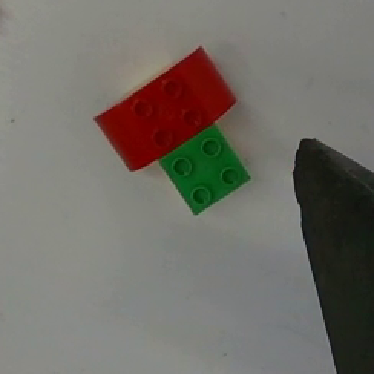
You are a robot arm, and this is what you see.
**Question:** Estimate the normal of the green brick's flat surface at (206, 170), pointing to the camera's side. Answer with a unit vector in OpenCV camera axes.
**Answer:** x=0.09, y=0.20, z=-0.98

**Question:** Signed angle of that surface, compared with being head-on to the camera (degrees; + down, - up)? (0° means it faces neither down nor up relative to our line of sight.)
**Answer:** 10

